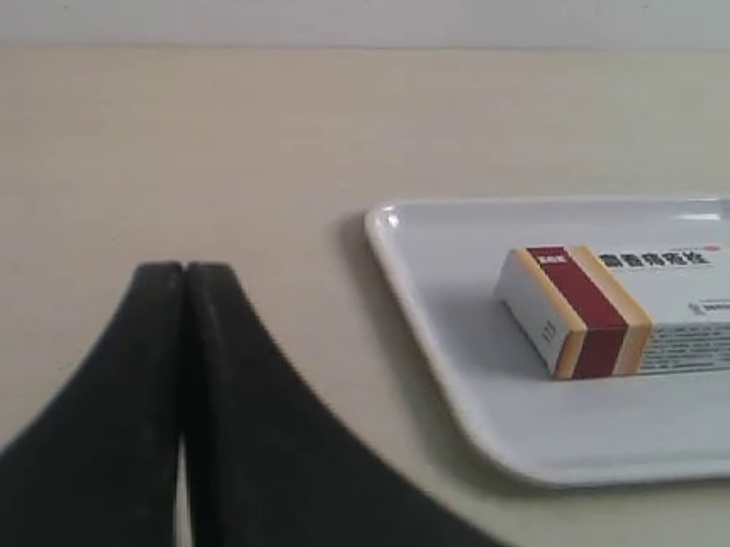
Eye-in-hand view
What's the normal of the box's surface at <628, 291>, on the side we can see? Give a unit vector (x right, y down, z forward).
(0.16, -0.79, -0.60)
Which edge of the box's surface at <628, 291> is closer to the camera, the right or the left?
left
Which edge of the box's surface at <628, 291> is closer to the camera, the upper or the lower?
lower
